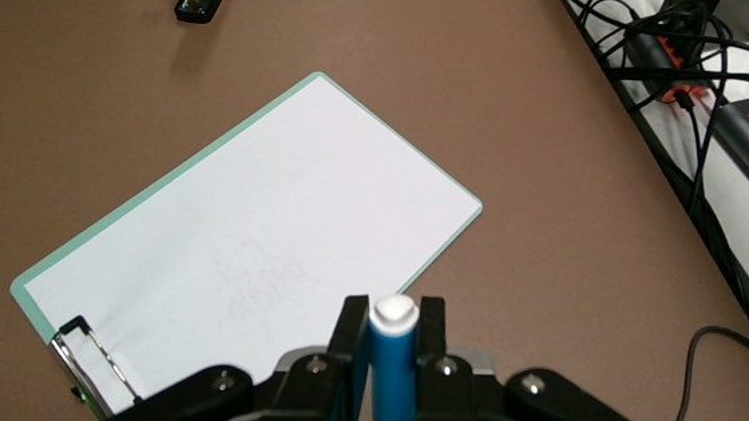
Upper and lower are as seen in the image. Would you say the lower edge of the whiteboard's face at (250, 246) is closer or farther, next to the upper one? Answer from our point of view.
closer
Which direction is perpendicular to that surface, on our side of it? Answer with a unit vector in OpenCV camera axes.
[-0.03, -0.45, -0.89]
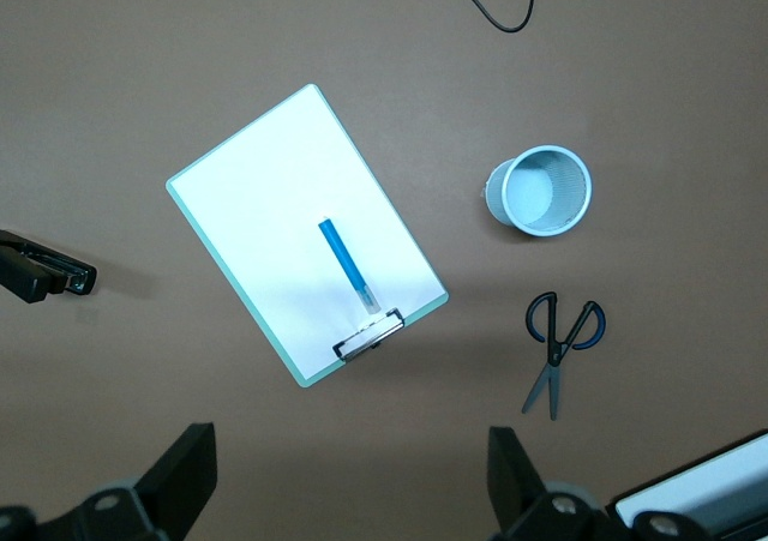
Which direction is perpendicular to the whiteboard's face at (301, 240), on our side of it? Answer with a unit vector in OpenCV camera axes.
[-0.04, 0.11, -0.99]
